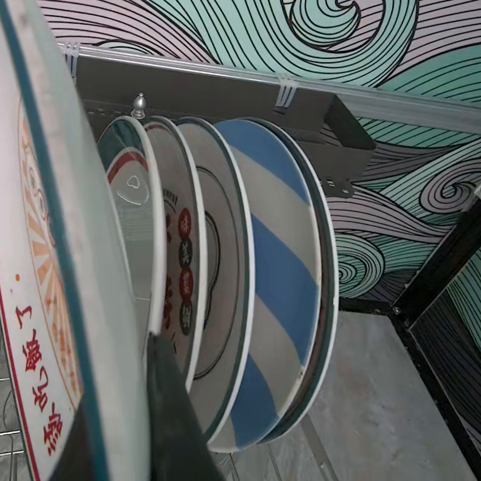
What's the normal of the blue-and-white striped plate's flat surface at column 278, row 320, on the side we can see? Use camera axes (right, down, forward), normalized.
[-0.80, -0.18, -0.58]
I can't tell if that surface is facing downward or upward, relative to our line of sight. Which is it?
up
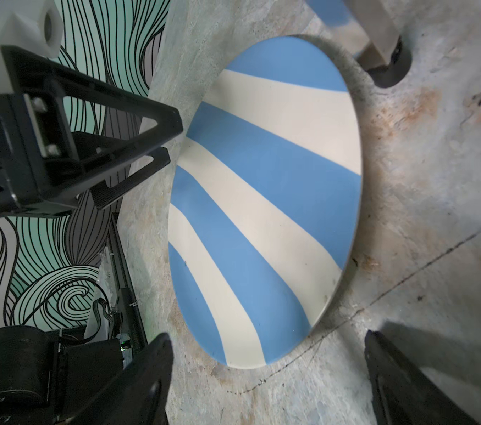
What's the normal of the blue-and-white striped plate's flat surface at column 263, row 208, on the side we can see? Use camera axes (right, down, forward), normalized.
[-0.79, -0.11, -0.60]
